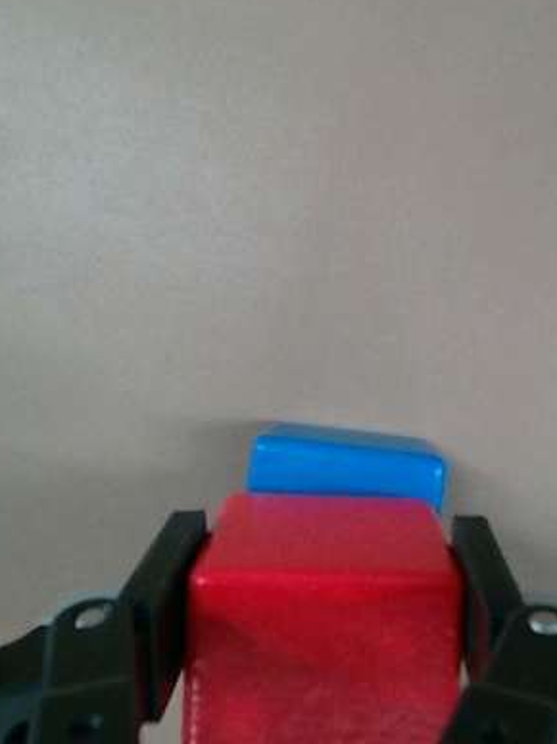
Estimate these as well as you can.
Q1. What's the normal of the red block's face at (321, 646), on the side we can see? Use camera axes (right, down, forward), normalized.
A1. x=-0.06, y=0.13, z=-0.99

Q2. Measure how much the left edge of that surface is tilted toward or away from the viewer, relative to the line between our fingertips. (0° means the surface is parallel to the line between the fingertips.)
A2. 4 degrees toward the viewer

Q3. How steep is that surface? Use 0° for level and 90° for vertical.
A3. 6 degrees

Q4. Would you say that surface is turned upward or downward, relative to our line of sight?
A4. Downward

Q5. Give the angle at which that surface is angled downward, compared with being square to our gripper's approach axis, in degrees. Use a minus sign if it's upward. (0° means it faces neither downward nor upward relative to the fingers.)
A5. -6

